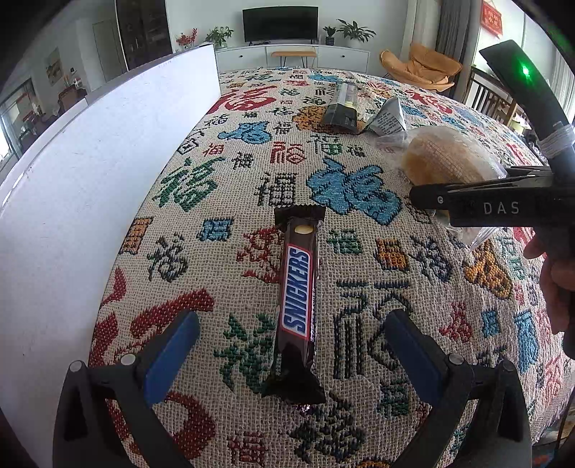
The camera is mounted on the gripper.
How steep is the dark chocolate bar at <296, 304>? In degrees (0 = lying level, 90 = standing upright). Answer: 1°
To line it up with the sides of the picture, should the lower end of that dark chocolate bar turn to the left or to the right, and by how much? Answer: Turn it 4° right
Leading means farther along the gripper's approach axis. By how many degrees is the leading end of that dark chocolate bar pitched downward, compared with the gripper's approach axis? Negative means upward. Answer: -43
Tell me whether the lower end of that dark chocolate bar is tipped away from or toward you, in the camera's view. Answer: Toward
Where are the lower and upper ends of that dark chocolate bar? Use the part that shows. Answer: <289, 403> and <303, 205>
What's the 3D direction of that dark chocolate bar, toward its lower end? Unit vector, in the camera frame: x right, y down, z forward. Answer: [-0.08, 0.81, -0.57]
